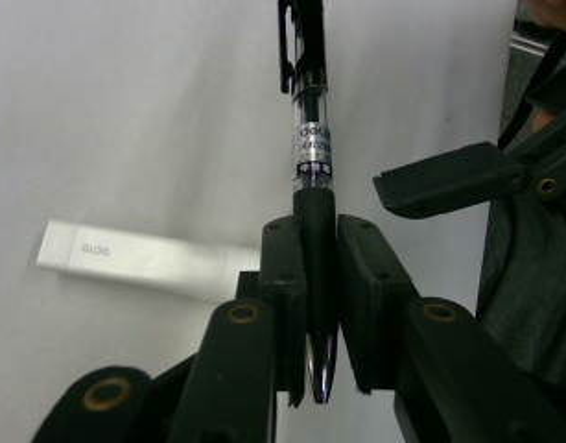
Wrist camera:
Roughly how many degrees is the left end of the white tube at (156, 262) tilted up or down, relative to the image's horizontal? Up by 10 degrees
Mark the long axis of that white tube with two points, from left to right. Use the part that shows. (42, 242) and (256, 280)
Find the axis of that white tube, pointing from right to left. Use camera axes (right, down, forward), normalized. x=-0.98, y=-0.18, z=-0.07
